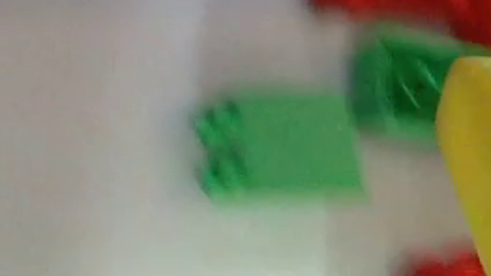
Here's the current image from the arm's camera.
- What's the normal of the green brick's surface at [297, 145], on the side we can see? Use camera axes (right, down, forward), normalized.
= [0.40, -0.12, -0.91]
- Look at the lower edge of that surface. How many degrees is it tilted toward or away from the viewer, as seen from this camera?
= 8 degrees toward
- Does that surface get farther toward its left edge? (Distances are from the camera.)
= no
